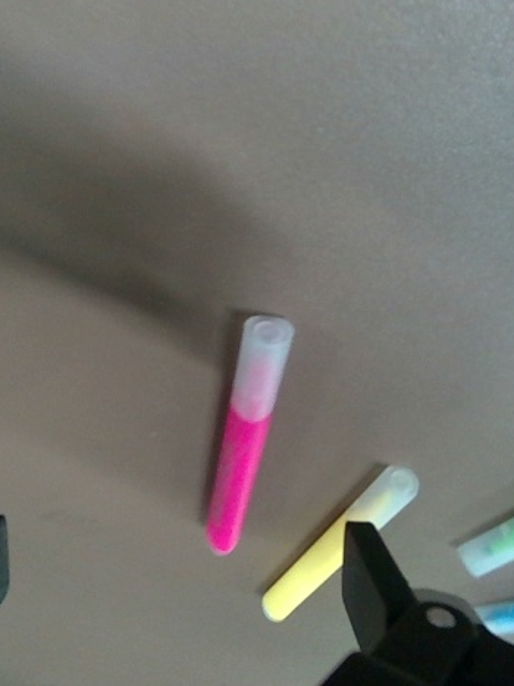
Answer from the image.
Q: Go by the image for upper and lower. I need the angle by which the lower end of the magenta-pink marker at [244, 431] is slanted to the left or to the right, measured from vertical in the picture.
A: 12 deg to the left
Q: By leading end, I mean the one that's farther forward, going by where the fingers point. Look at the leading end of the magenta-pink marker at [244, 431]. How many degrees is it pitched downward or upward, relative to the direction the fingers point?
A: 54 deg downward
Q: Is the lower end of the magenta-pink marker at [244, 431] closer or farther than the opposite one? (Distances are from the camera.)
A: farther
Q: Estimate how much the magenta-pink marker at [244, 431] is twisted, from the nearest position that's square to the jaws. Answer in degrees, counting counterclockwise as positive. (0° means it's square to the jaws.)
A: -9
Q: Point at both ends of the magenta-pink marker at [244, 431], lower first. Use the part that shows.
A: [217, 553] and [270, 315]
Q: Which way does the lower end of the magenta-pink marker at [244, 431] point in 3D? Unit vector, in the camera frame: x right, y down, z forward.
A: x=-0.16, y=0.75, z=0.64
